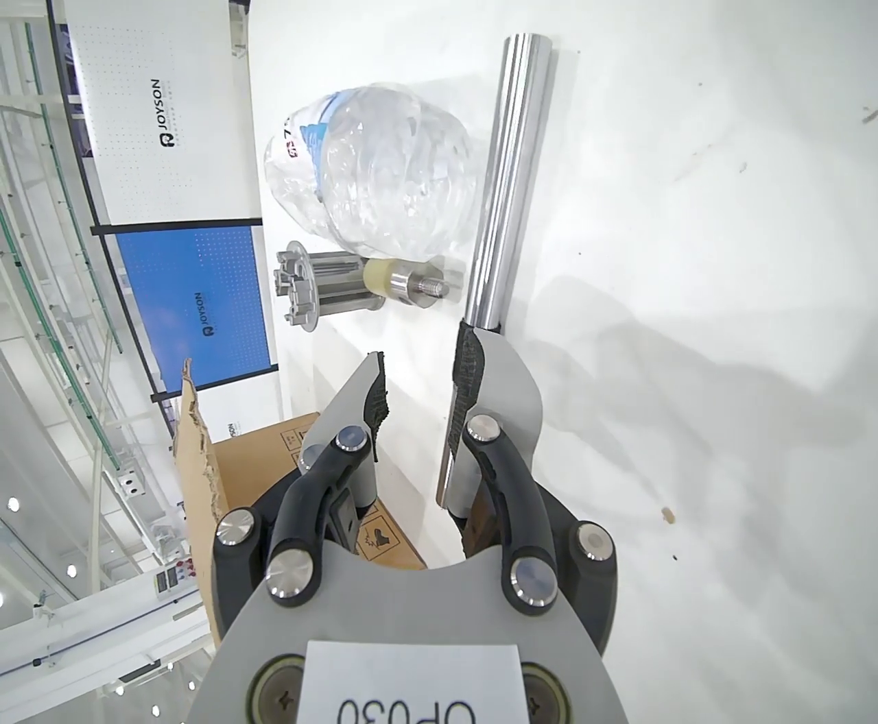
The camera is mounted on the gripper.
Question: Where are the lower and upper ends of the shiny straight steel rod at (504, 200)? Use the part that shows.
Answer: (482, 328) and (528, 33)

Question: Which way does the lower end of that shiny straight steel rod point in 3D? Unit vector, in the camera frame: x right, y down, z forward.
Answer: (-0.11, 0.88, 0.46)

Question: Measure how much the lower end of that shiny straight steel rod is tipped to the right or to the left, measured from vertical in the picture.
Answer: 9 deg left

